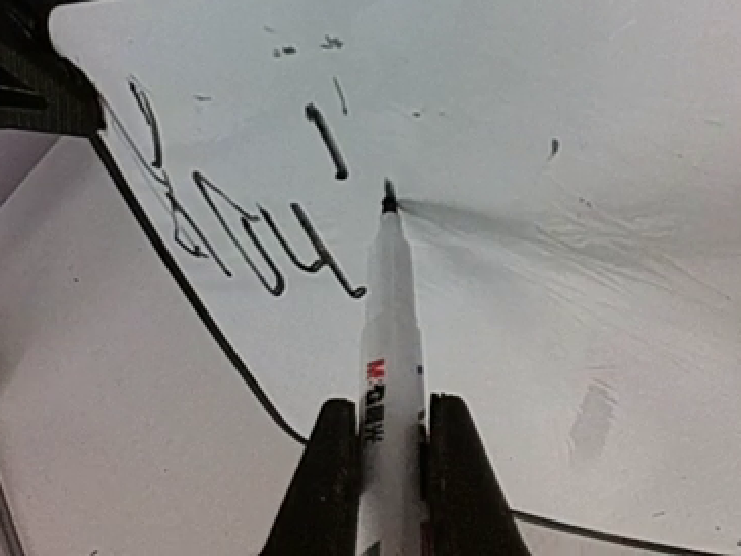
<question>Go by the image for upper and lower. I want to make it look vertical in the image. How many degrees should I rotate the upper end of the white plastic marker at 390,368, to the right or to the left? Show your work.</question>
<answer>Ends: upper 387,181; lower 394,555
Result: Turn it to the right by 1 deg</answer>
